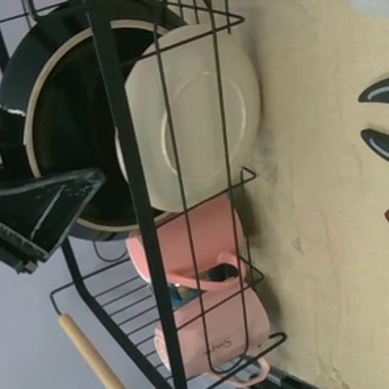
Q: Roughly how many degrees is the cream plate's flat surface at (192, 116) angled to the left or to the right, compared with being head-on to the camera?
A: to the right by 36°
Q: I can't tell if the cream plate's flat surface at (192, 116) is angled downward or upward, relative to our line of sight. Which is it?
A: downward
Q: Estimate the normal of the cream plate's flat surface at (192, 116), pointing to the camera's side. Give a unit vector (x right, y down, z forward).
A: [0.58, 0.24, -0.78]
